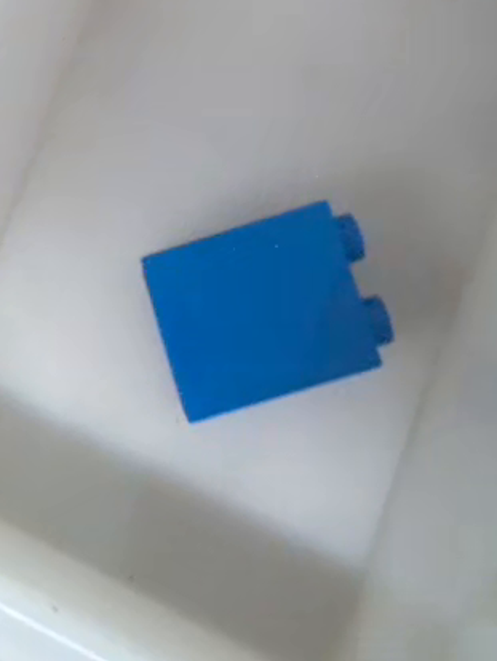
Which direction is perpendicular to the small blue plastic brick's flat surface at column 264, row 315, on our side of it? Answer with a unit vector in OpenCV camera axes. x=0.07, y=-0.03, z=-1.00
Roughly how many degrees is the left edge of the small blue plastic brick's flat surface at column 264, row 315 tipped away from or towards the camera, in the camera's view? towards by 5 degrees
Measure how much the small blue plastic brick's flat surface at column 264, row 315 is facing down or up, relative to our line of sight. up by 3 degrees
